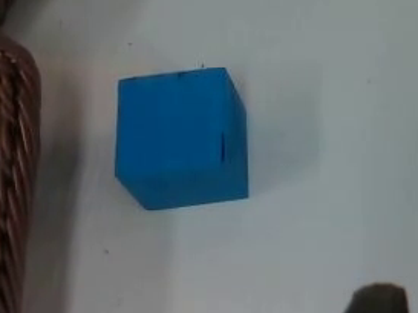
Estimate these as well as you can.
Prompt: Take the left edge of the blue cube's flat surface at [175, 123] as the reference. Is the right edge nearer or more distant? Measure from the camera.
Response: Nearer

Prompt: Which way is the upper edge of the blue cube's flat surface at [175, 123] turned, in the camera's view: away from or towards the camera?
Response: Away

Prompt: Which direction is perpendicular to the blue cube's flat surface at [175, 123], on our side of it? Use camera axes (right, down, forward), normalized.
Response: [-0.24, -0.39, -0.89]

